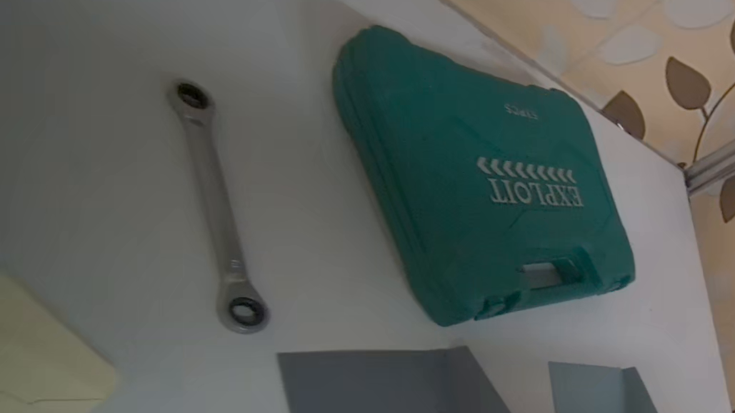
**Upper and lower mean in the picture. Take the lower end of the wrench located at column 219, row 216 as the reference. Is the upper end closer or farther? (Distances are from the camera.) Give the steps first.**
Ends: upper column 186, row 80; lower column 246, row 333
Axis, lower to upper (right, down, forward): (-0.13, -0.88, 0.46)
Result: Farther

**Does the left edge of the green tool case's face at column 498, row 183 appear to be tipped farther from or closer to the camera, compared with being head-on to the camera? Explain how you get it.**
Normal (right, down, forward): (0.44, -0.43, -0.79)
Result: Closer to the camera

